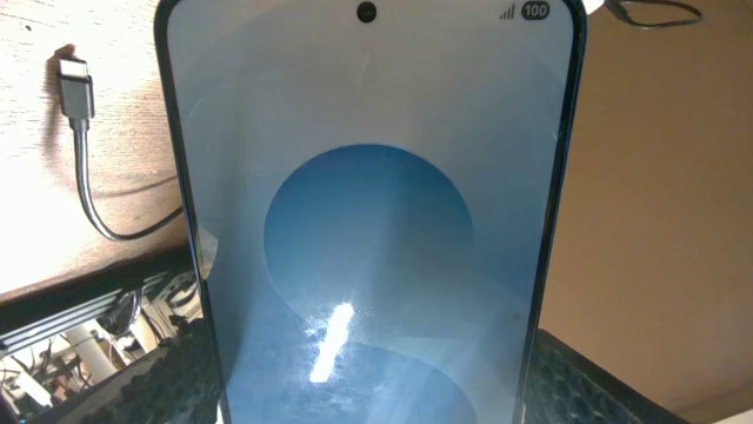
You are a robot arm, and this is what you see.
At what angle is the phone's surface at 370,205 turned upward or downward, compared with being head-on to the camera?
19 deg down.

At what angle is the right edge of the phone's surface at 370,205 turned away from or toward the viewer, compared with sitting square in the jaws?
0 deg.

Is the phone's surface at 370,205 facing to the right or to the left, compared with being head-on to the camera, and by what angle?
1 deg left.

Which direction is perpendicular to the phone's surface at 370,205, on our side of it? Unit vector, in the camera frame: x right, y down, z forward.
x=0.00, y=0.34, z=-0.94

